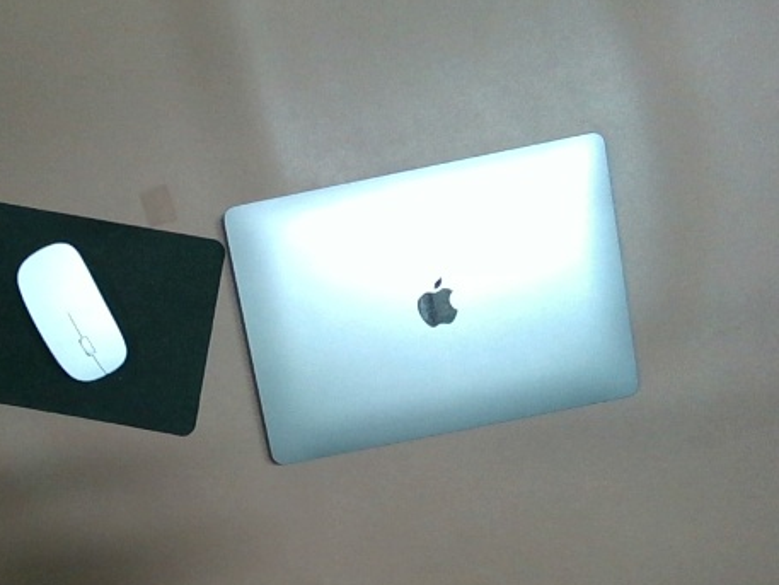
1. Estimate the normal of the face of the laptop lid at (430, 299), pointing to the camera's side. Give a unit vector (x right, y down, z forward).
x=0.20, y=-0.02, z=-0.98
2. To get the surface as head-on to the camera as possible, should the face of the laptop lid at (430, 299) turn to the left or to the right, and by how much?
turn it left by 15°
